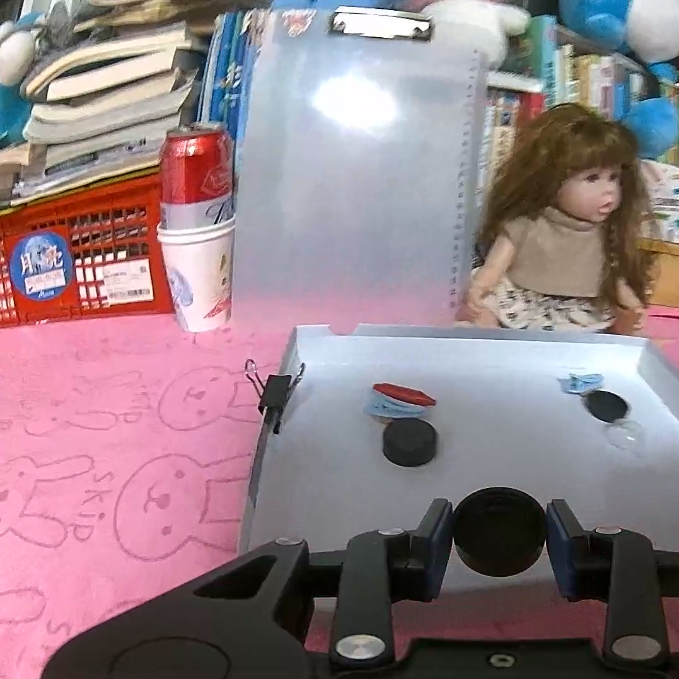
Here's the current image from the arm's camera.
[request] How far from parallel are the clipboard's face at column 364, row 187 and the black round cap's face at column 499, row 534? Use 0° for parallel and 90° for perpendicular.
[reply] 28 deg.
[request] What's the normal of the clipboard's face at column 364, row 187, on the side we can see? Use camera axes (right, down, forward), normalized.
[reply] x=-0.03, y=0.14, z=-0.99
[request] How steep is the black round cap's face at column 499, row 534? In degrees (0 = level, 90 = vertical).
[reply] 51 deg.
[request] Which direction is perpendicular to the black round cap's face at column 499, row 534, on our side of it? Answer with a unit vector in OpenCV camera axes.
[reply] x=-0.35, y=-0.22, z=-0.91
